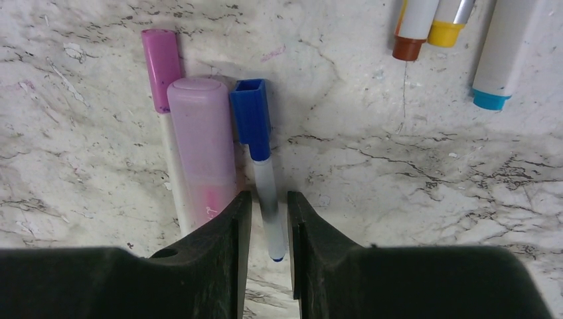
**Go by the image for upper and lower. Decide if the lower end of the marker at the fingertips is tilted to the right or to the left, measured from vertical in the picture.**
to the right

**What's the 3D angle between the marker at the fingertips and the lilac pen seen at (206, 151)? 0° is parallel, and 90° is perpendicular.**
7°

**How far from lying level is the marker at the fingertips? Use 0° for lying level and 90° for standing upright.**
5°

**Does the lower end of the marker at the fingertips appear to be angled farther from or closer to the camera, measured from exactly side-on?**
farther from the camera

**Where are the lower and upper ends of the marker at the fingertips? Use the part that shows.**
(279, 261) and (246, 79)

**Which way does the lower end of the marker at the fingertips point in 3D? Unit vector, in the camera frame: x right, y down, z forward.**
x=0.10, y=0.79, z=0.61

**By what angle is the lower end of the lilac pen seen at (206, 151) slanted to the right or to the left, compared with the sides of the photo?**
9° to the right

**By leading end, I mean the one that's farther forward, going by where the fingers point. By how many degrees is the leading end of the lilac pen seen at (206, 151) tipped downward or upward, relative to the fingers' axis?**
75° upward

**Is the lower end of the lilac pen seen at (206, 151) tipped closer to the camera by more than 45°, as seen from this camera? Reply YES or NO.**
NO

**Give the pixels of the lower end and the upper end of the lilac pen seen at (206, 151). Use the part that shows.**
(217, 223) and (195, 77)

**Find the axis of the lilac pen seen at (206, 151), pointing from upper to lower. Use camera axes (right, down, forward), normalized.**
x=-0.02, y=0.82, z=0.58

